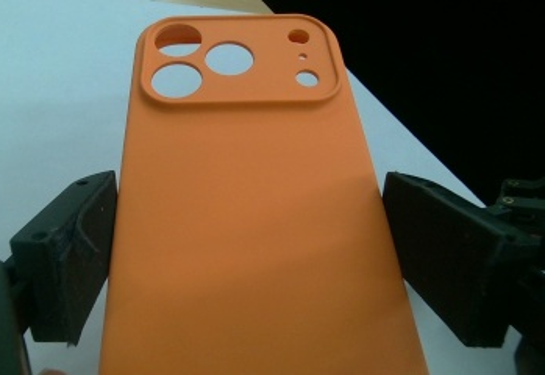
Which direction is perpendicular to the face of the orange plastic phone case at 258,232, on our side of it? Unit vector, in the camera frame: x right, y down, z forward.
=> (0.17, -0.41, -0.90)
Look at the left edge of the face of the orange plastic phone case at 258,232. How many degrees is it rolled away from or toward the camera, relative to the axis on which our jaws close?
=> Toward the camera by 1 degree
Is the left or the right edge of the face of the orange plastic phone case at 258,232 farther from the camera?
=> The right edge
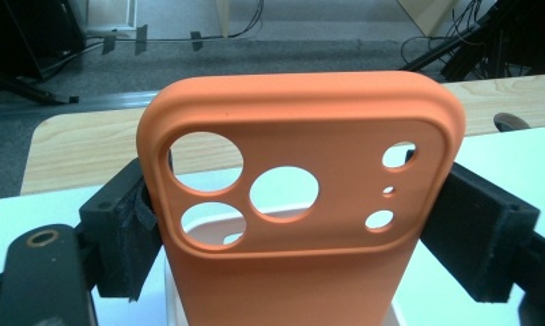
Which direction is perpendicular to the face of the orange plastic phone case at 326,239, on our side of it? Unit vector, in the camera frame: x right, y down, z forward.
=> (0.09, 0.50, -0.86)
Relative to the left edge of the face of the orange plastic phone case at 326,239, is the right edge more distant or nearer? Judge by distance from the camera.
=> More distant
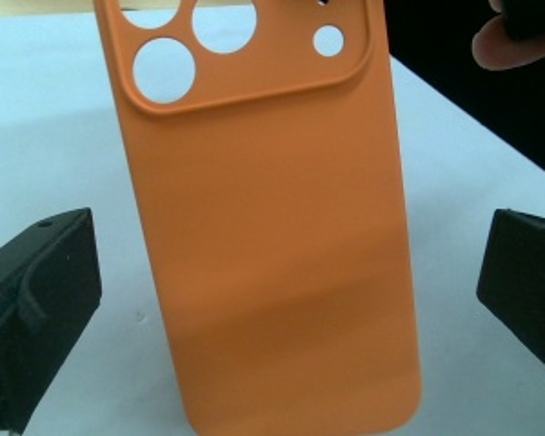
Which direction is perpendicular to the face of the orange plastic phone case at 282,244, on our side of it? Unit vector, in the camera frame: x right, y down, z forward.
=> (0.05, 0.18, -0.98)
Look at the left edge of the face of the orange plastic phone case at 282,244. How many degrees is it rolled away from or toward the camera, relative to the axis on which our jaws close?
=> Away from the camera by 1 degree
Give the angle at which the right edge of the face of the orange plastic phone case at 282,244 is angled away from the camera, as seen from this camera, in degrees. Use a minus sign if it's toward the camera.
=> 5
